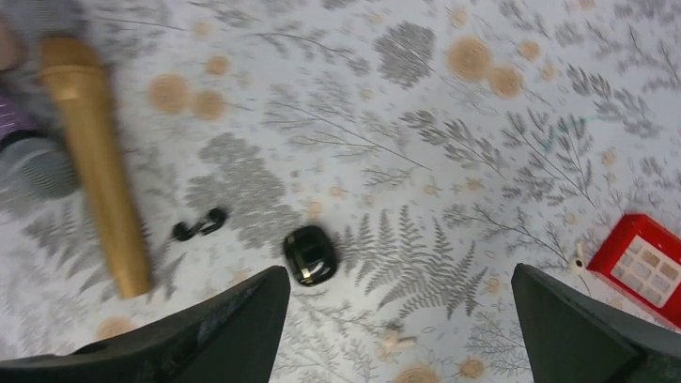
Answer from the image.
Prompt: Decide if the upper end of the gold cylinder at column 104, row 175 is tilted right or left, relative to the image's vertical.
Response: left

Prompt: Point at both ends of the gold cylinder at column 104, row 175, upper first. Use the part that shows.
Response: column 64, row 37 and column 138, row 295

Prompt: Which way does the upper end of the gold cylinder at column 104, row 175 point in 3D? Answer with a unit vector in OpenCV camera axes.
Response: (-0.23, -0.97, 0.04)

